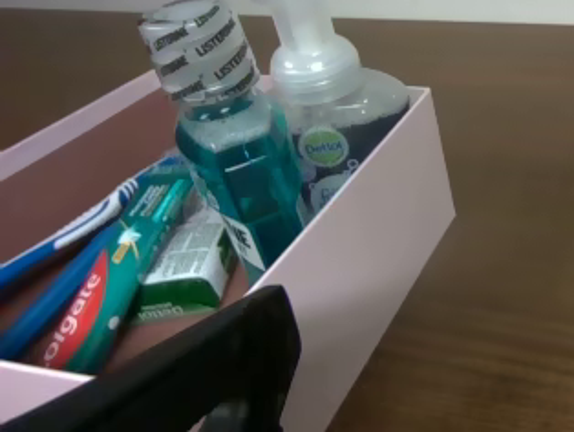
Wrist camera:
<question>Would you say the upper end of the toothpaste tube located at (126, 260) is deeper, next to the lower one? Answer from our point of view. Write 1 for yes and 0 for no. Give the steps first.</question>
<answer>Ends: upper (176, 166); lower (65, 370)
Axis, lower to upper (right, down, forward): x=0.27, y=-0.87, z=0.41
Result: 1</answer>
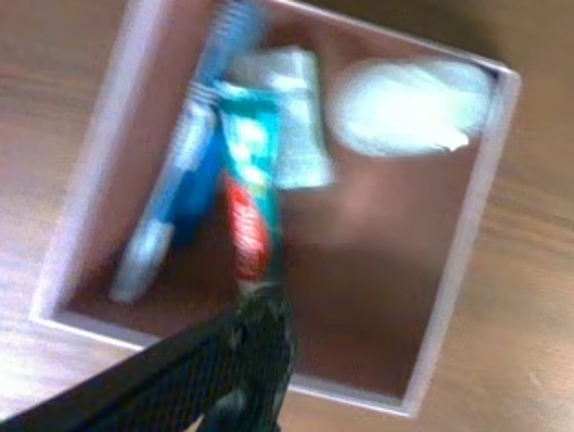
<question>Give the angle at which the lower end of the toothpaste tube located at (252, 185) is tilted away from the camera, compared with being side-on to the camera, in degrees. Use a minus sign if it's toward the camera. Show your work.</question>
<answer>Ends: lower (256, 290); upper (249, 83)
Axis, upper to lower (right, down, forward): x=0.05, y=0.90, z=0.44
Result: 24</answer>
